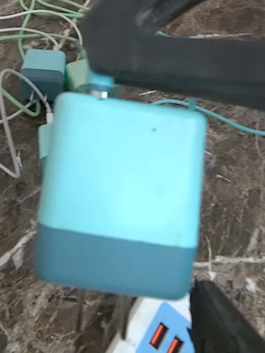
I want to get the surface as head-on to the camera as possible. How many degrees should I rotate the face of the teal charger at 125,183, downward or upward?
Turn it 6 degrees up.

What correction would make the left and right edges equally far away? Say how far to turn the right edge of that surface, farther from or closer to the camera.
Turn it 8 degrees closer to the camera.

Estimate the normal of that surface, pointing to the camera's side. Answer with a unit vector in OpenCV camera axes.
[0.15, 0.08, -0.99]

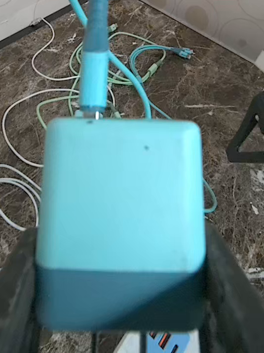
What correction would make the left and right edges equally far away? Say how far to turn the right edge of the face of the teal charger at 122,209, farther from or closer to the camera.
Turn it 1 degree closer to the camera.

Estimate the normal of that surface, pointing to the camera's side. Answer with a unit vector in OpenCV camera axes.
[0.05, 0.07, -1.00]

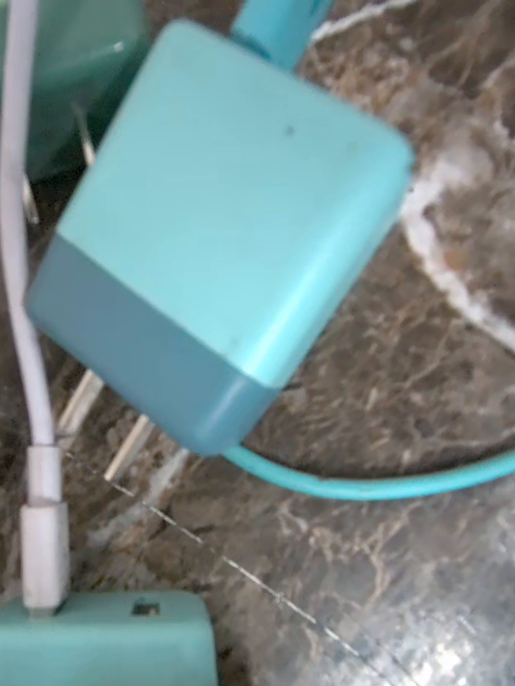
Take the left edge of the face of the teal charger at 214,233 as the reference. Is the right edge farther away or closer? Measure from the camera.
Closer.

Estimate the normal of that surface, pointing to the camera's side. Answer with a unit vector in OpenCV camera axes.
[-0.14, -0.11, -0.99]

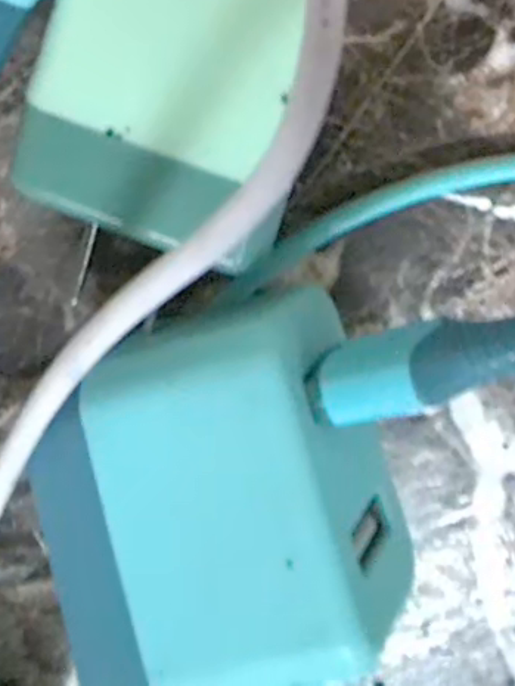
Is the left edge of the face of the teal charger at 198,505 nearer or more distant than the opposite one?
More distant.

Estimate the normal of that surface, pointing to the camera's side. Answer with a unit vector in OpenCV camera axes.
[-0.36, 0.31, -0.88]

